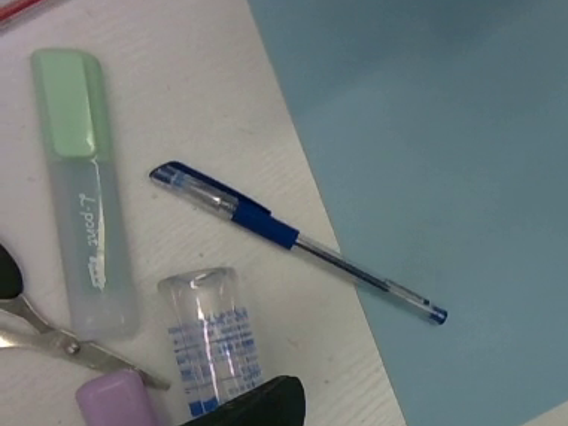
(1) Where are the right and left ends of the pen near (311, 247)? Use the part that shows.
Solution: (446, 318) and (154, 165)
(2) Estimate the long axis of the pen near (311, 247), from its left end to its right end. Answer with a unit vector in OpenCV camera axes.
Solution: x=0.88, y=0.47, z=0.08
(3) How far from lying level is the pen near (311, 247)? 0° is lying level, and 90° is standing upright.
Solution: 3 degrees
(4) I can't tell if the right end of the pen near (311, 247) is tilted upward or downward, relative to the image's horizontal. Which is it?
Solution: downward
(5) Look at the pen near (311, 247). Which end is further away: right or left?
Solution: the right end
